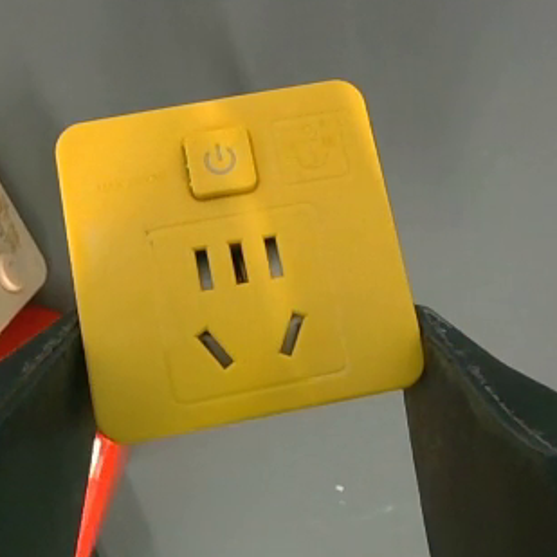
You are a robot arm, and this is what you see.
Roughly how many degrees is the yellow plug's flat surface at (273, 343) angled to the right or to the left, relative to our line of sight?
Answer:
To the right by 5°.
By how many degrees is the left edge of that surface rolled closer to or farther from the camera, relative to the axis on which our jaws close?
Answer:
Closer to the camera by 4°.
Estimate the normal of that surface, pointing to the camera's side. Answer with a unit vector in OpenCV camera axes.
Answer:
(0.09, -0.15, -0.98)
